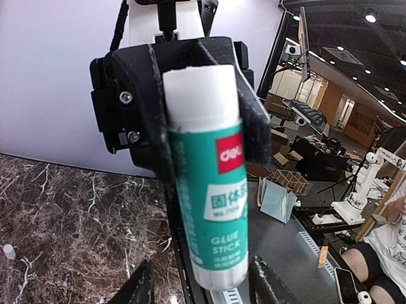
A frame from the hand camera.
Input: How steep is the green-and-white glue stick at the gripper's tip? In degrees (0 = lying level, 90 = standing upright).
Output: 67°
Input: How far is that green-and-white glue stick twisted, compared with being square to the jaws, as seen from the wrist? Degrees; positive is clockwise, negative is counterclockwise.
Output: -5
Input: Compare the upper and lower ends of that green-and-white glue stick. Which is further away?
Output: The lower end
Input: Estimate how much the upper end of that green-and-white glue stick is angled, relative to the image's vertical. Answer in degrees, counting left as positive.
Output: 5
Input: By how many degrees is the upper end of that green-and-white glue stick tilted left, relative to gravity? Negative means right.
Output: 23
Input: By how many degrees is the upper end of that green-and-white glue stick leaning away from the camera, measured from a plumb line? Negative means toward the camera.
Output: 1
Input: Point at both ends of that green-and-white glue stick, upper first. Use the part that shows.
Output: [199, 66] and [219, 290]
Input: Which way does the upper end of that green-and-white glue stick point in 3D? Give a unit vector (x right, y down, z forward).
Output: [-0.10, -0.95, -0.30]
